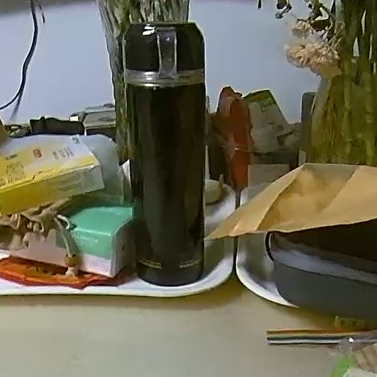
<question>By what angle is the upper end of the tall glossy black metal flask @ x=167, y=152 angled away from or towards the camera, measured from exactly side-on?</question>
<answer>19° towards the camera</answer>
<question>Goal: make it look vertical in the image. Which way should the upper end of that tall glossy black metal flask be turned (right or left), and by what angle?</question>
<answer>0°</answer>
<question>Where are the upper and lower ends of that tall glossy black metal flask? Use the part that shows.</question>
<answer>x=165, y=22 and x=167, y=285</answer>
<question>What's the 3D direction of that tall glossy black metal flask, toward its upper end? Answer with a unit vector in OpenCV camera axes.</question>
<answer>x=0.03, y=-0.93, z=-0.37</answer>
